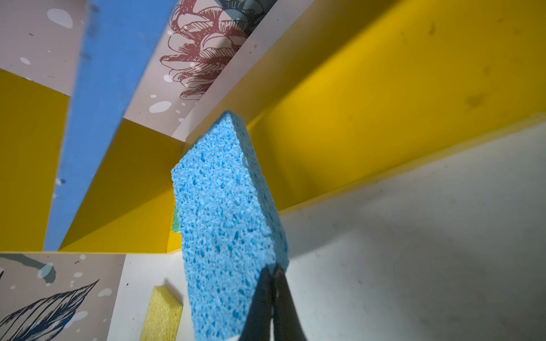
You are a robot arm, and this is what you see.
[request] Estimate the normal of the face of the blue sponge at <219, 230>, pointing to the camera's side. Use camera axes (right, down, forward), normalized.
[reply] [-0.56, -0.20, -0.80]
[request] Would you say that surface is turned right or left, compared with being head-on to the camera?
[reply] left
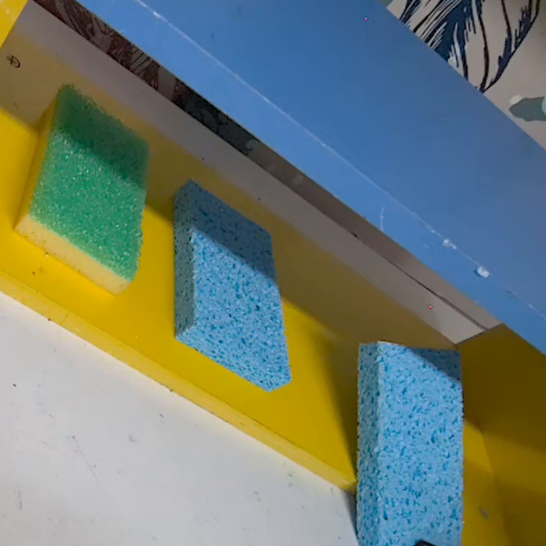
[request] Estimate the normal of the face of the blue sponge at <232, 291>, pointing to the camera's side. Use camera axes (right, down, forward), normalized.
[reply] [0.74, -0.52, -0.43]
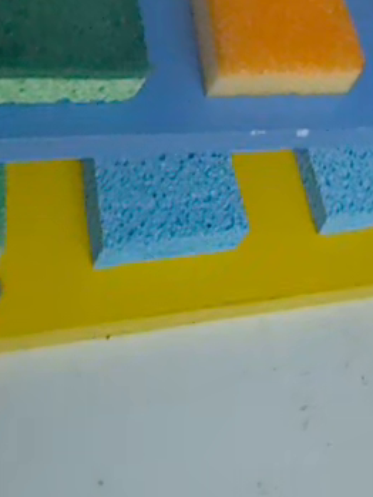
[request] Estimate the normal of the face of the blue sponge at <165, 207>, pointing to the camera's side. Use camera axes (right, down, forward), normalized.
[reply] [0.35, -0.44, -0.83]
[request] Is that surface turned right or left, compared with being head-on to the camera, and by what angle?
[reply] right by 23°
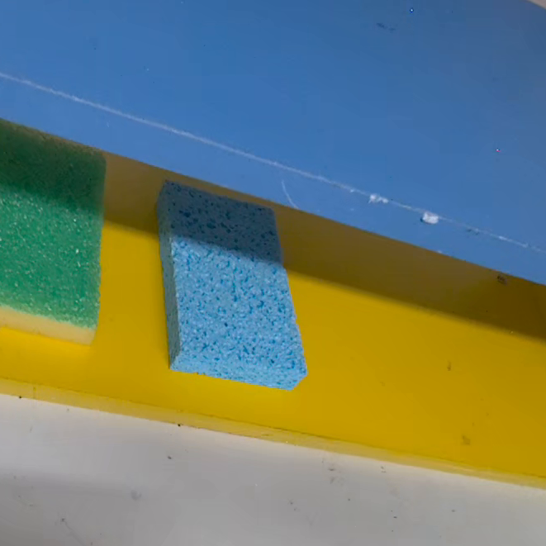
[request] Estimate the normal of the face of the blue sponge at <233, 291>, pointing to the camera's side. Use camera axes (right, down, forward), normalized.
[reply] [0.48, -0.65, -0.59]
